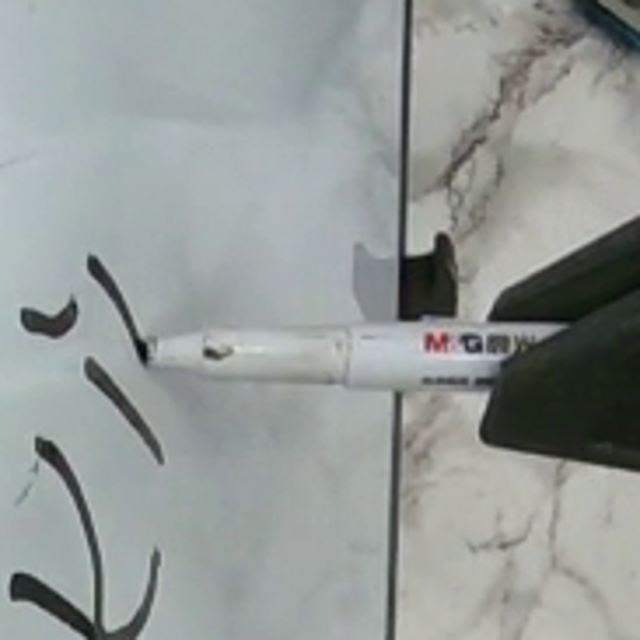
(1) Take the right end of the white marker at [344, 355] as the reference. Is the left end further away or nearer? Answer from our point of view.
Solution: Further away
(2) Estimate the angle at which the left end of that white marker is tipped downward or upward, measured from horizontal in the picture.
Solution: 0°
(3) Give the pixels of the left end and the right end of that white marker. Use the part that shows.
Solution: [145, 356] and [559, 355]
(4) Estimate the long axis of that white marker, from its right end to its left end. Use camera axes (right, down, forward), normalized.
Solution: x=-0.98, y=-0.01, z=0.20
